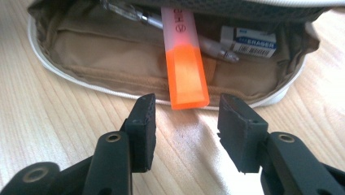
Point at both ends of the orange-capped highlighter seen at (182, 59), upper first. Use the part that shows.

(175, 4) and (189, 108)

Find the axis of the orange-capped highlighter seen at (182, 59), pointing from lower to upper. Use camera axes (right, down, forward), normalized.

[-0.09, -0.92, 0.37]

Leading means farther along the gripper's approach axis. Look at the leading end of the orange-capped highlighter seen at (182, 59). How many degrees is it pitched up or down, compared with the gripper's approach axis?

50 degrees up.

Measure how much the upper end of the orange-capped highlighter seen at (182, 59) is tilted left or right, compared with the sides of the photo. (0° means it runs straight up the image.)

8 degrees left.

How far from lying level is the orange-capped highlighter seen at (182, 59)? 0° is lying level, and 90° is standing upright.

2 degrees.

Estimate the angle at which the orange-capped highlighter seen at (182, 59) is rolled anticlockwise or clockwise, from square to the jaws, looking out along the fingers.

7 degrees anticlockwise.

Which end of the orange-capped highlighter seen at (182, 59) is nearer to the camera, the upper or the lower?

The lower end.

